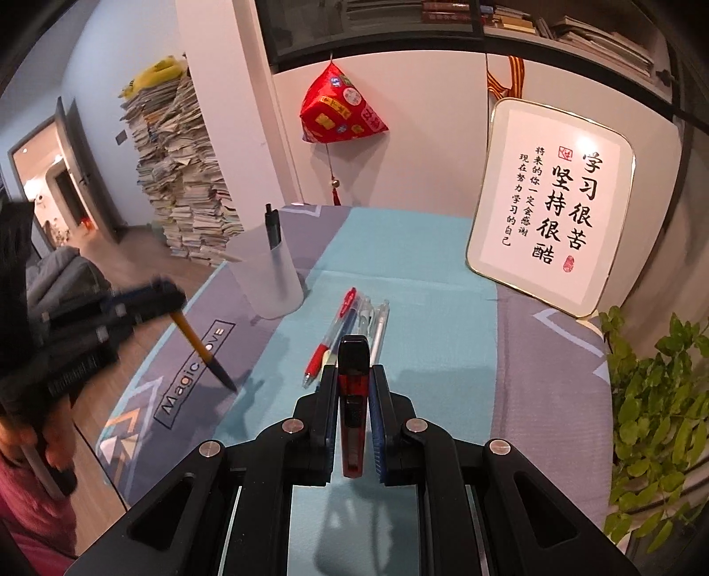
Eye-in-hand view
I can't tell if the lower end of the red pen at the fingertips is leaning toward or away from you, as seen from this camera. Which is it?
away
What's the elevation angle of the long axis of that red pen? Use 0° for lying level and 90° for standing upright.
57 deg
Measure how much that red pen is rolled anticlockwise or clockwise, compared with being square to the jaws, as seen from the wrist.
0 deg
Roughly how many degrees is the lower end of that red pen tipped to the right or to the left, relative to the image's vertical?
0 deg
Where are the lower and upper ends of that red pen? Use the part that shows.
x=353, y=478 and x=353, y=335
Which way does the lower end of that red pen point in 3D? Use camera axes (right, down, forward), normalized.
x=0.00, y=0.98, z=0.20
